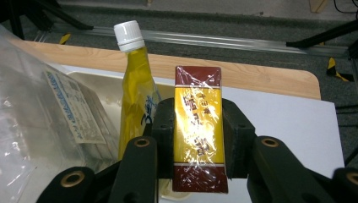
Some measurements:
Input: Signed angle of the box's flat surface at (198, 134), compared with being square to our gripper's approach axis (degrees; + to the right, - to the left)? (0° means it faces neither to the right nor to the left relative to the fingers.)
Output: -2
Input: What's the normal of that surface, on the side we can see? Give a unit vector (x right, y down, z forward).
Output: [-0.02, -0.28, -0.96]
